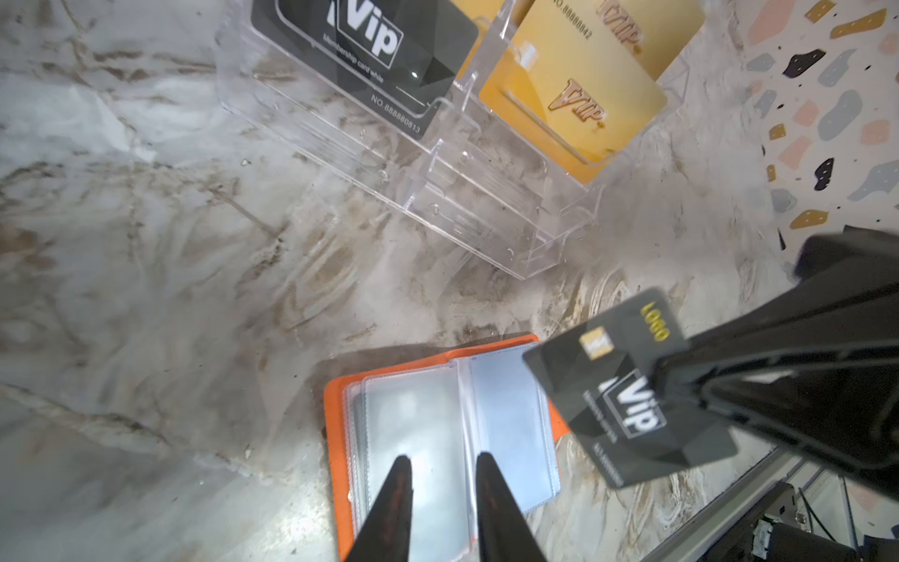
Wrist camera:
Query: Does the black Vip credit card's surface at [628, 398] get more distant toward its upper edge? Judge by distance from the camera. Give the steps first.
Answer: Normal (right, down, forward): (-0.15, 0.32, -0.94)
Result: nope
